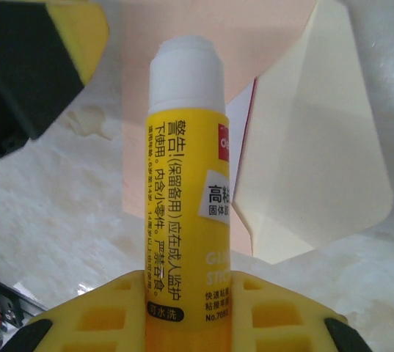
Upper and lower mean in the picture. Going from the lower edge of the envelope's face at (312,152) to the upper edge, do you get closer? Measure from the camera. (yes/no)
yes

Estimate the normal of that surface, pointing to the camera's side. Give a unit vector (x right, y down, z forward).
(-0.36, 0.39, -0.85)

